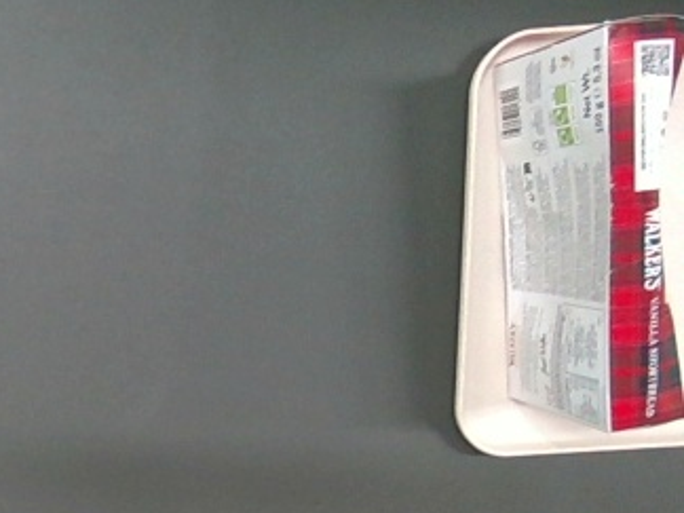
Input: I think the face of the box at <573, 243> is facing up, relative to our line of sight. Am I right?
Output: nope
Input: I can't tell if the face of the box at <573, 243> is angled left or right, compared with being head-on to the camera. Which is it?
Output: left
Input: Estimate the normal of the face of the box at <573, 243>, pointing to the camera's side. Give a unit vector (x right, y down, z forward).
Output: x=-0.96, y=0.11, z=-0.26
